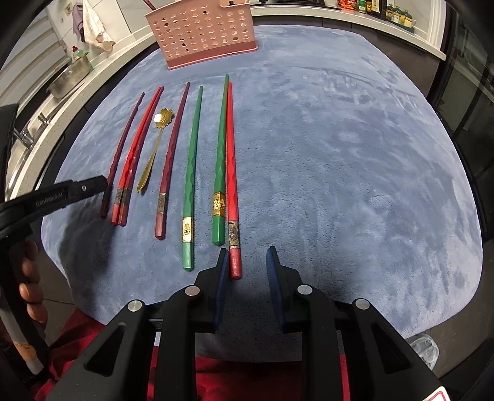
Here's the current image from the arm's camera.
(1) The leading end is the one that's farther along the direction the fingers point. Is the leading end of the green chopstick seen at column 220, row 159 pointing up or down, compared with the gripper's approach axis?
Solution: Up
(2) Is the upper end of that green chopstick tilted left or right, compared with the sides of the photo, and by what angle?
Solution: Right by 3°
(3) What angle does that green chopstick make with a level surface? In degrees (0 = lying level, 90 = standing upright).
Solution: 0°
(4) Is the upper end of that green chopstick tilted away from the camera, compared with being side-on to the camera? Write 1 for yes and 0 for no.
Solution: 1
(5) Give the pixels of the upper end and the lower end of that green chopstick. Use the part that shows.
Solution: column 226, row 74 and column 218, row 245
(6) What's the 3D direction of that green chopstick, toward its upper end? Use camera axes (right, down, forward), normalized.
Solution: (-0.04, -0.89, 0.45)
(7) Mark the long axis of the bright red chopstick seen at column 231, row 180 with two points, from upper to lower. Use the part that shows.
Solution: column 229, row 81 and column 236, row 279
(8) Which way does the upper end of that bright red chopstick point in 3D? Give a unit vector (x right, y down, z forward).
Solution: (-0.07, -0.89, 0.45)
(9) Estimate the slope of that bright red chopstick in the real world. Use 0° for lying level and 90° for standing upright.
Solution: 1°
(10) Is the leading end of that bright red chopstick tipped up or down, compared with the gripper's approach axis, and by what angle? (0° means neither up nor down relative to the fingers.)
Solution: Up by 50°
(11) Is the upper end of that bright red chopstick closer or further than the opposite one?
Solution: Further
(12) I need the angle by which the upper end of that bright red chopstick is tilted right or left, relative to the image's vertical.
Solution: Left by 2°
